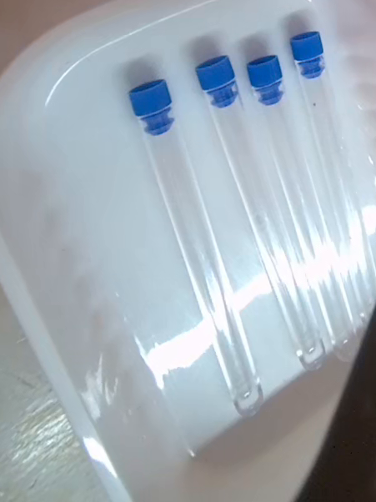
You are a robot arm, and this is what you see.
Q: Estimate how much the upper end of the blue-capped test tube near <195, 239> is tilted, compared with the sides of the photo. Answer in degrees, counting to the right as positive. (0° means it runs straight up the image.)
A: -19
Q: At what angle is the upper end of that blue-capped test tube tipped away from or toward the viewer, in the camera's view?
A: toward the viewer by 27°
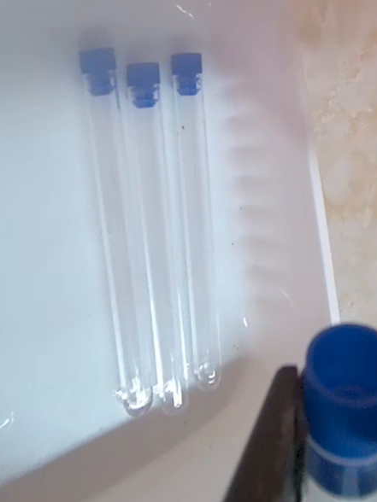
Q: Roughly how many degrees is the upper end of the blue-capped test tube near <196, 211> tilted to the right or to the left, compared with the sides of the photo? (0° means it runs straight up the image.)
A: to the left by 4°
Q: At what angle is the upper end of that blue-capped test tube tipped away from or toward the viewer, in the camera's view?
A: toward the viewer by 11°
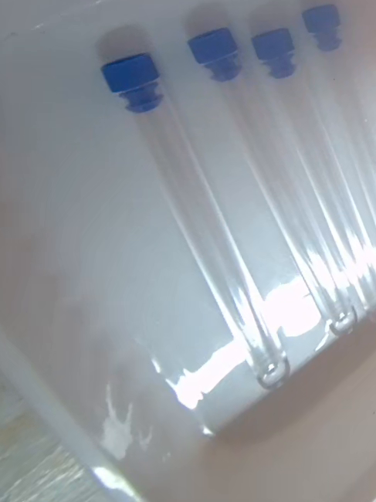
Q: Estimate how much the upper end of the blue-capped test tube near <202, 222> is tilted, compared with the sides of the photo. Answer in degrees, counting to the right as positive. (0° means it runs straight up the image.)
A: -24
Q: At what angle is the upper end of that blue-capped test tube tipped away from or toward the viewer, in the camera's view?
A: toward the viewer by 22°
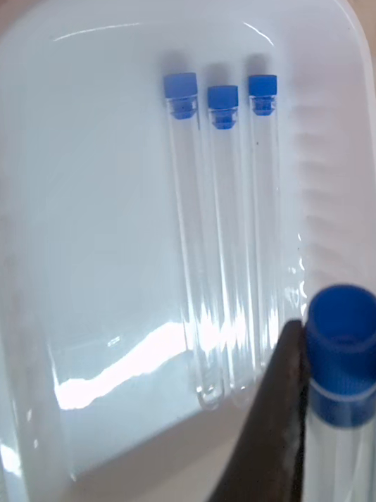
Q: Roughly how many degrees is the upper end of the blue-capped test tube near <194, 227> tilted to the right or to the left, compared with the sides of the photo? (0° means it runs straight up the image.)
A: to the left by 6°
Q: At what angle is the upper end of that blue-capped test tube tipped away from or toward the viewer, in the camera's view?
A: toward the viewer by 22°
